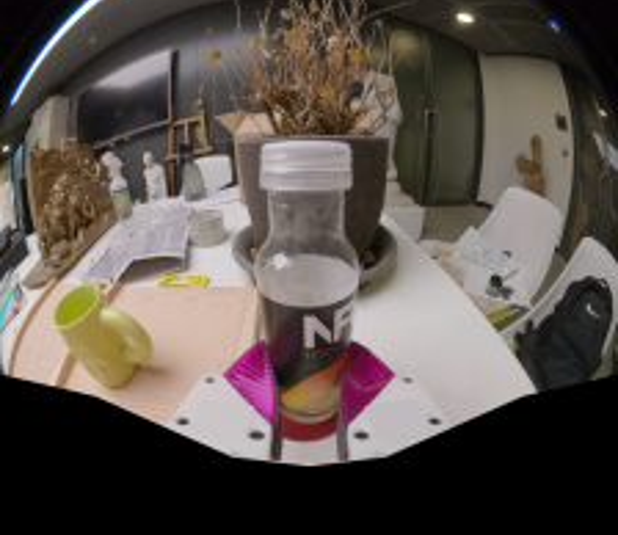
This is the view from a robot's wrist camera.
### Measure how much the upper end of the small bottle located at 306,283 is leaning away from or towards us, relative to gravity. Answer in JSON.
{"direction": "away", "degrees": 14}

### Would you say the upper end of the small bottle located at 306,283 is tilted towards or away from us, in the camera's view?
Towards.

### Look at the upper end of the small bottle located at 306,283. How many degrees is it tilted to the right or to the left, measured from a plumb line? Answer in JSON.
{"direction": "none", "degrees": 0}

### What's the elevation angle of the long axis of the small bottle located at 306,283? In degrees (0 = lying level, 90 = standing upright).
76 degrees.

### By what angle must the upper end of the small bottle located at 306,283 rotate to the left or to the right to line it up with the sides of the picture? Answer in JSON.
{"turn": "right", "degrees": 2}

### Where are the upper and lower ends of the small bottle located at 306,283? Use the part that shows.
301,141 and 311,423

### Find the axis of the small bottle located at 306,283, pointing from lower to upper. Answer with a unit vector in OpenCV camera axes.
x=-0.03, y=-0.95, z=-0.33

